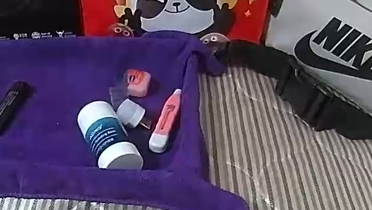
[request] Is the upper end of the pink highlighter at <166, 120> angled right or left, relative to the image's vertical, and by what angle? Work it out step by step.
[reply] Ends: upper <178, 88>; lower <154, 152>
Result: 20° right
